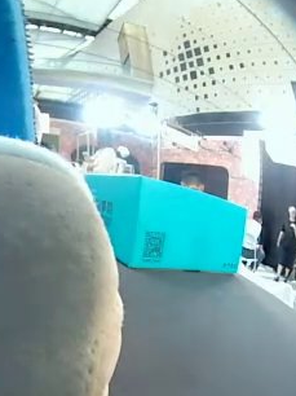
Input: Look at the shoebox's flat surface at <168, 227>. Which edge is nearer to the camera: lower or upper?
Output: upper
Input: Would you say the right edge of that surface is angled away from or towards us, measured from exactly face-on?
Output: away
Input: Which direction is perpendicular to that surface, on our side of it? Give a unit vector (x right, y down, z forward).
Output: [0.58, 0.10, -0.81]
